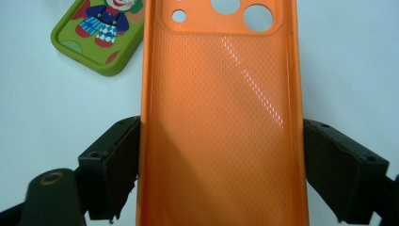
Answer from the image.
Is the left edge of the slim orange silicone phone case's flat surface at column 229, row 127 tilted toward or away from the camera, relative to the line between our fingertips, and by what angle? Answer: 0 degrees
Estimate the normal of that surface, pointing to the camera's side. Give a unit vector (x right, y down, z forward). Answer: [0.01, -0.17, -0.98]
